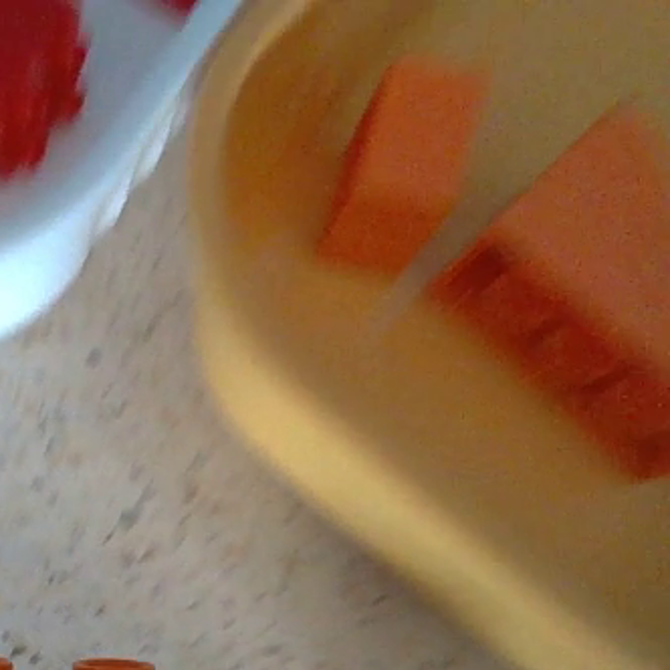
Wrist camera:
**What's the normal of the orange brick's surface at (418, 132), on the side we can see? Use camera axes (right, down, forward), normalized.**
x=0.31, y=-0.34, z=-0.89

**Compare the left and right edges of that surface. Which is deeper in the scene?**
Right.

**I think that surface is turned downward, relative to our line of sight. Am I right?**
No.

